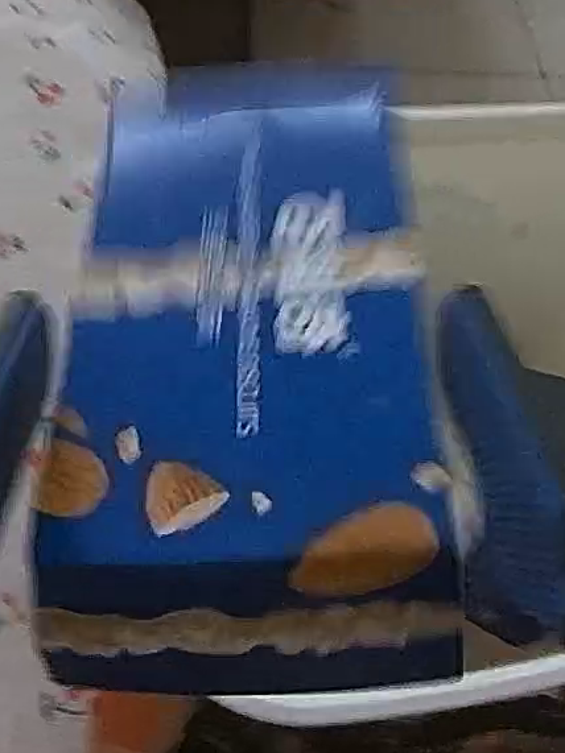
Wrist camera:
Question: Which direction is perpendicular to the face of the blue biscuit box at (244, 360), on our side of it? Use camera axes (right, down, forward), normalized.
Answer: [-0.07, -0.40, -0.91]

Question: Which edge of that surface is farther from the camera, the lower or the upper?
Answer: Upper.

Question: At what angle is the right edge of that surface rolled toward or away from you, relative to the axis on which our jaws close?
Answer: 7° toward.

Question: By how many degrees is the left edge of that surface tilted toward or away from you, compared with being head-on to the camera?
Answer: 7° away.

